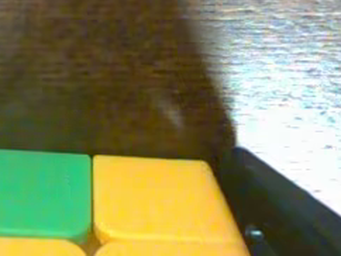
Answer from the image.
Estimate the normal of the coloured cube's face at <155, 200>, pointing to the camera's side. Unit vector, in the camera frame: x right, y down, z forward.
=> [0.15, -0.90, -0.41]
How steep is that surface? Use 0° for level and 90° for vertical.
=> 87°
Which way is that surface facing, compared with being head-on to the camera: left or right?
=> right
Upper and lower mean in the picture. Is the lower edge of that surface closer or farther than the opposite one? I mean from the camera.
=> closer
